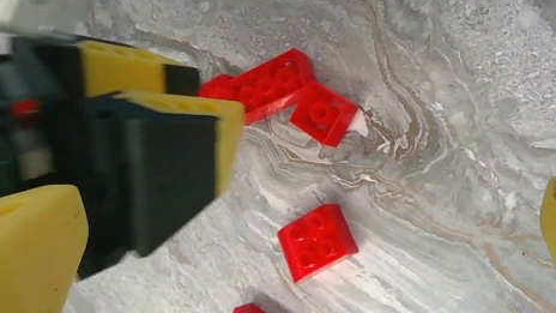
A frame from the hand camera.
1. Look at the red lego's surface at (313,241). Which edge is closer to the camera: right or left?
Right.
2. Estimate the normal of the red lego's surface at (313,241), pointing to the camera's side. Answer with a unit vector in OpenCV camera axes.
[-0.51, -0.03, -0.86]
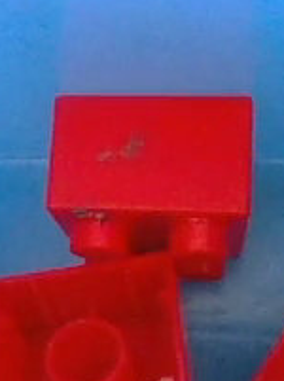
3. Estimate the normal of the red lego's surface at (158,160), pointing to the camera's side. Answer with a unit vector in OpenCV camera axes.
[-0.08, -0.17, -0.98]
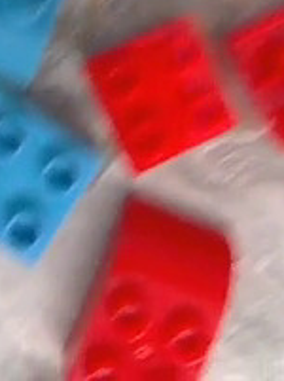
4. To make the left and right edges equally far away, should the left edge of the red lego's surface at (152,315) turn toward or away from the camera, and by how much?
Turn it 9 degrees away from the camera.
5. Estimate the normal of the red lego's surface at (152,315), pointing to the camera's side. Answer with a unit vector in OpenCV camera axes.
[0.13, 0.28, -0.95]
